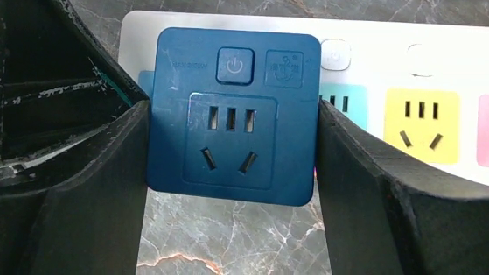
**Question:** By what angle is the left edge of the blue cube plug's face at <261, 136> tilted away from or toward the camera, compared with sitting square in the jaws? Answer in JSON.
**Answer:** {"direction": "away", "degrees": 7}

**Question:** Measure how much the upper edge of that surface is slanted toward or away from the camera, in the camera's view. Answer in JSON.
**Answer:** {"direction": "toward", "degrees": 4}

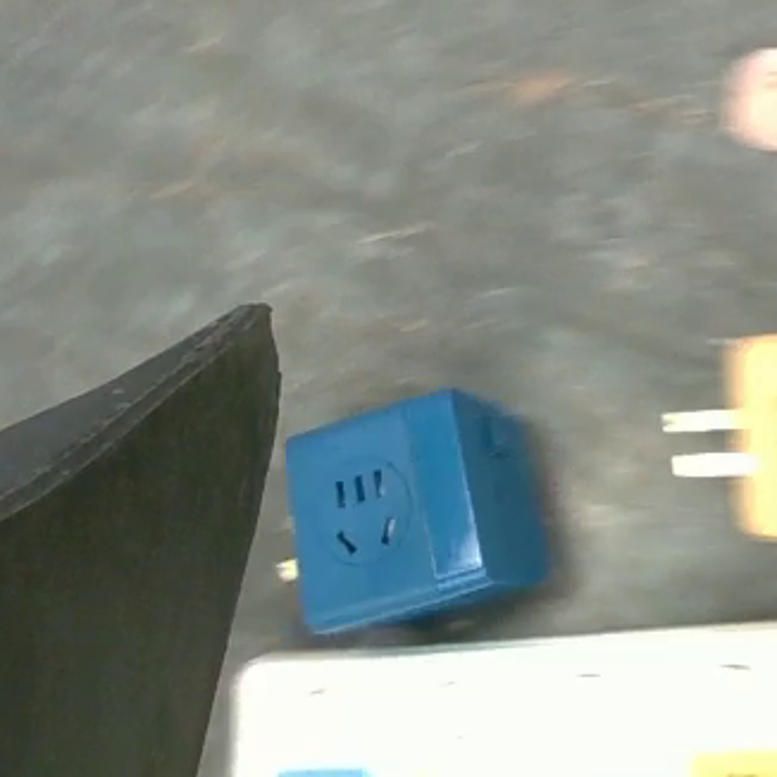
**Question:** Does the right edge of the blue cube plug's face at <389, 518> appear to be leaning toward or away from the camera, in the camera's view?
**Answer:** Toward.

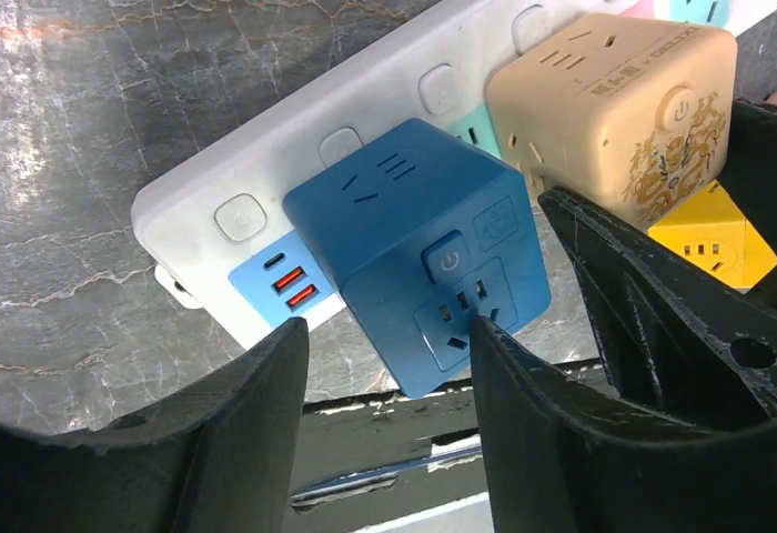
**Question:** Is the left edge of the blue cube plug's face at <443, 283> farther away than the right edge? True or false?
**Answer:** False.

